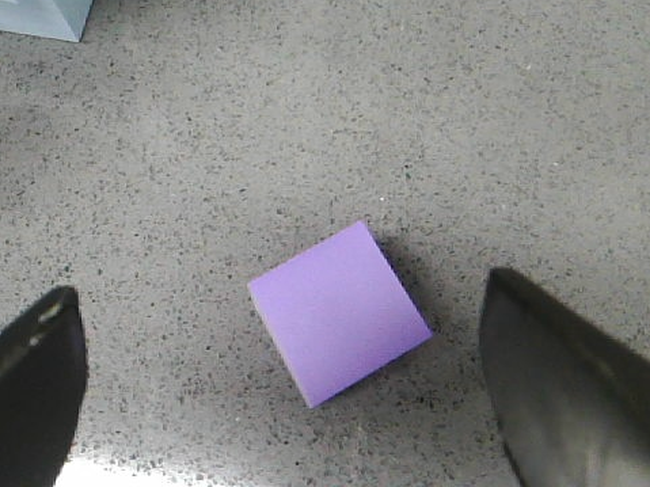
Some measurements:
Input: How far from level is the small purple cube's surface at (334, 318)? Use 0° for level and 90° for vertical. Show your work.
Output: Normal (right, down, forward): (0.06, -0.22, -0.97)
Up: (0.06, -0.22, -0.97)
Result: 0 degrees
